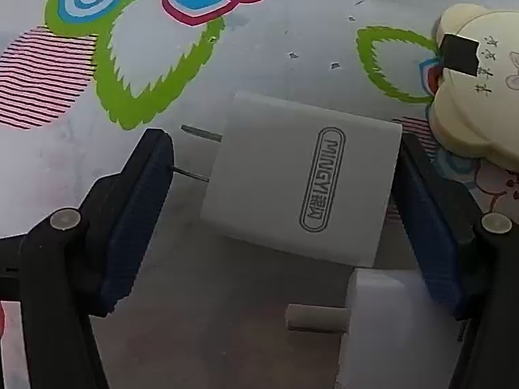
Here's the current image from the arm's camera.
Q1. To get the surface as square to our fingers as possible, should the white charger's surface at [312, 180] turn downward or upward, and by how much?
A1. Turn it down by 38°

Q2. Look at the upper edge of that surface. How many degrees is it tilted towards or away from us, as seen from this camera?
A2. Away by 2°

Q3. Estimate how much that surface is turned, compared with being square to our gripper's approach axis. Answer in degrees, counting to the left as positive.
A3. 5

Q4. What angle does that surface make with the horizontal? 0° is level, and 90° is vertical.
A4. 21°

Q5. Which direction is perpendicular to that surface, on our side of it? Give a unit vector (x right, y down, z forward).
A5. (-0.09, -0.01, -1.00)

